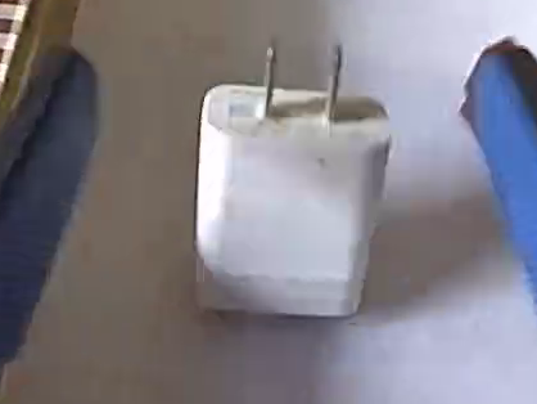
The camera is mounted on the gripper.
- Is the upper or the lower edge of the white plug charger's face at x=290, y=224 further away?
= lower
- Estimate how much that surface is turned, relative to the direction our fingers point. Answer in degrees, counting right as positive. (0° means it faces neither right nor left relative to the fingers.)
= -3
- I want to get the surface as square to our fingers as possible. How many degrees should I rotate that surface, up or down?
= turn it up by 1 degree
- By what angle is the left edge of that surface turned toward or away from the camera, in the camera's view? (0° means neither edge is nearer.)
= away by 2 degrees
